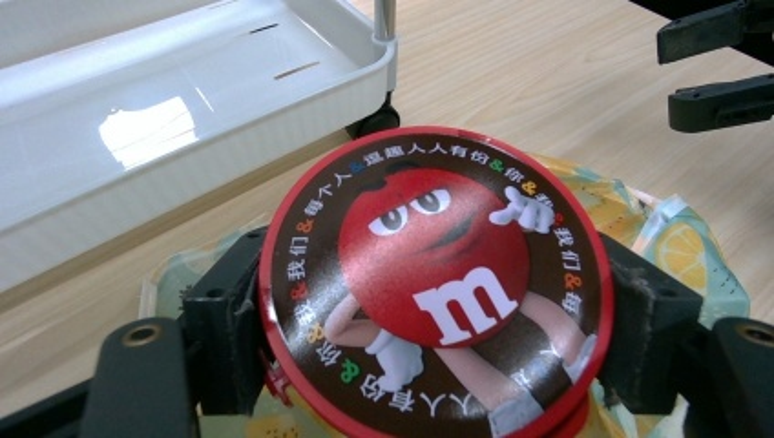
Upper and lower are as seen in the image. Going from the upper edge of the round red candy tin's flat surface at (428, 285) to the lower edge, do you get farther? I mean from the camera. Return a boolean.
false

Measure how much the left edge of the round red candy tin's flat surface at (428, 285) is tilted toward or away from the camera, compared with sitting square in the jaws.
0 degrees

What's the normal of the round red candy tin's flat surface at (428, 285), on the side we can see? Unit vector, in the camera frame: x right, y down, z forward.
[0.01, -0.48, -0.88]

